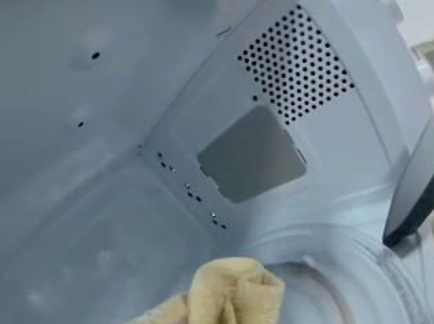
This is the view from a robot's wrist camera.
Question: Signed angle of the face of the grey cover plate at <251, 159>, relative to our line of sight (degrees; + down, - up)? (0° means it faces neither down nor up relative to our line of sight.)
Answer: 29

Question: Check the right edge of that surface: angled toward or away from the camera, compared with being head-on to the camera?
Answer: toward

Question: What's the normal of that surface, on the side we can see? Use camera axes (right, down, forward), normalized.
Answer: [-0.50, 0.47, -0.72]

